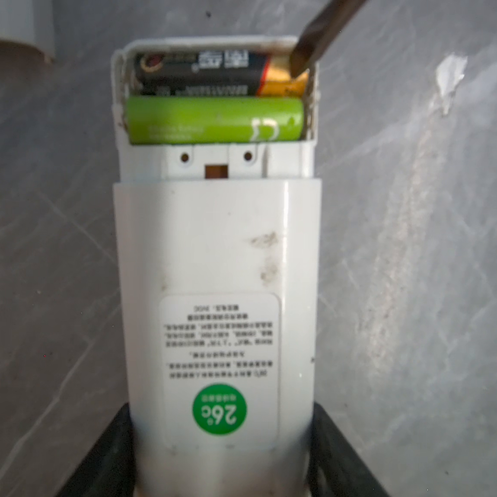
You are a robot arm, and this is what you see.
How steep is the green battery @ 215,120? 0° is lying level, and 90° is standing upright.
8 degrees.
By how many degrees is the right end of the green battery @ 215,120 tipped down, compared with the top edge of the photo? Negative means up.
0
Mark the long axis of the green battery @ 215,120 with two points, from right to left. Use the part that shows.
304,120 and 125,120
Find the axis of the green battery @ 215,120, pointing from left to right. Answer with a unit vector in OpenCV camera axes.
x=0.99, y=-0.01, z=0.11
